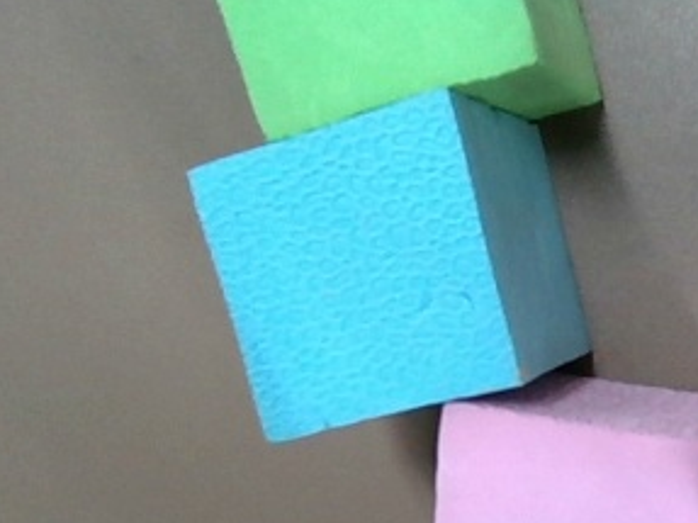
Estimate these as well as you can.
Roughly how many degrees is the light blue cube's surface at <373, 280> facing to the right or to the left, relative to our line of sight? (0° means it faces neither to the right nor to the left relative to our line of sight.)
24 degrees left
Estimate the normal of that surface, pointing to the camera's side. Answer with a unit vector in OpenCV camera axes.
(-0.43, 0.03, -0.90)
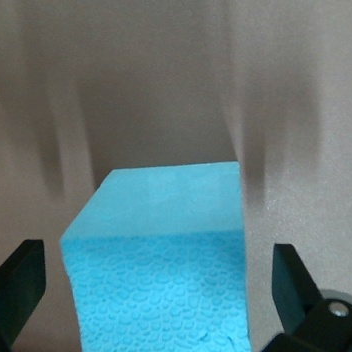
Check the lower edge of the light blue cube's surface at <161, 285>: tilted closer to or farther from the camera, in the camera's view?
Farther
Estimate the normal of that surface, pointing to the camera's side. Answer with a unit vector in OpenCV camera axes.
(0.01, 0.32, -0.95)
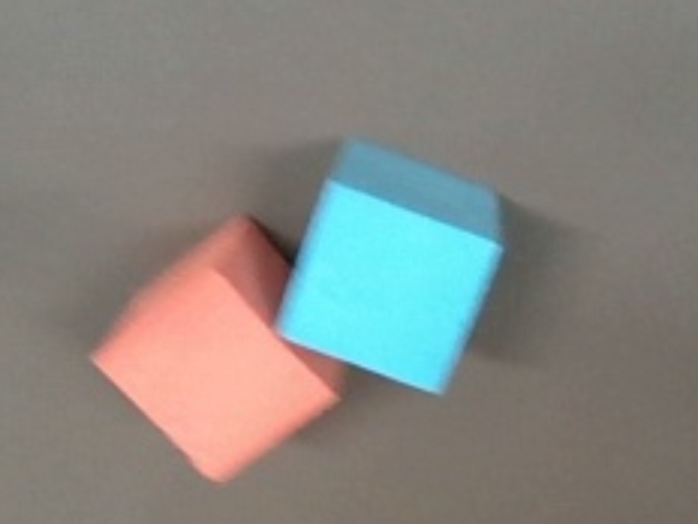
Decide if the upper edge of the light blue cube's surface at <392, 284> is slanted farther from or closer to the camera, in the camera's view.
Closer
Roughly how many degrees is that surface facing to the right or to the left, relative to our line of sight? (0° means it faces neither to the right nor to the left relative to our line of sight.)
4 degrees left
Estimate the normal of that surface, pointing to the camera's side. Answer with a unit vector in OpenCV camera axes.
(-0.11, 0.33, -0.94)
